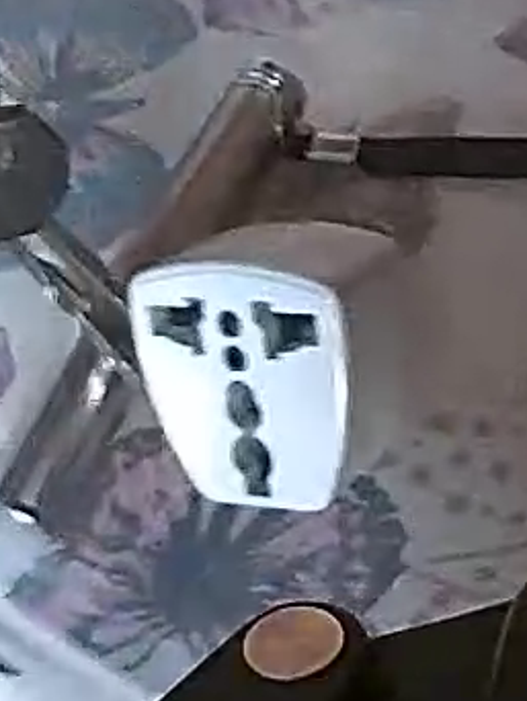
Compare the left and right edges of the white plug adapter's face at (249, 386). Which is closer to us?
the right edge
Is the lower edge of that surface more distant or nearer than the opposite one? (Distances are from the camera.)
more distant
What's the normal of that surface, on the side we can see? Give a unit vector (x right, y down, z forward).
(-0.42, 0.27, -0.86)
